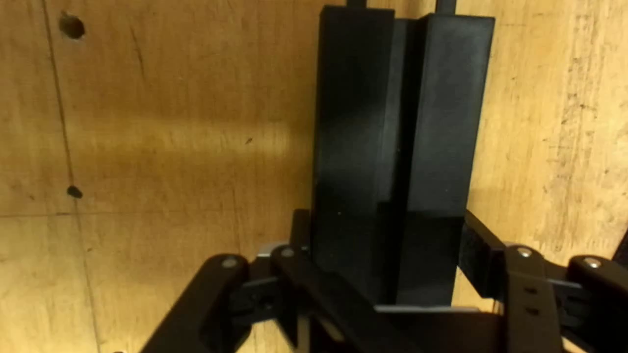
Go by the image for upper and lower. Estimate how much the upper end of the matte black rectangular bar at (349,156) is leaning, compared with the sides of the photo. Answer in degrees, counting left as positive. -3
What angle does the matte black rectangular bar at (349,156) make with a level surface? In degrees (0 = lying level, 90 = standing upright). 1 degree
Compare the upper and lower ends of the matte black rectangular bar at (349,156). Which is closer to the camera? upper
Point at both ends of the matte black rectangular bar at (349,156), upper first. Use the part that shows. (356,5) and (342,300)
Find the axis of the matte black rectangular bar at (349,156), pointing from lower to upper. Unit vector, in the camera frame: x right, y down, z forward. (0.02, -0.97, -0.23)
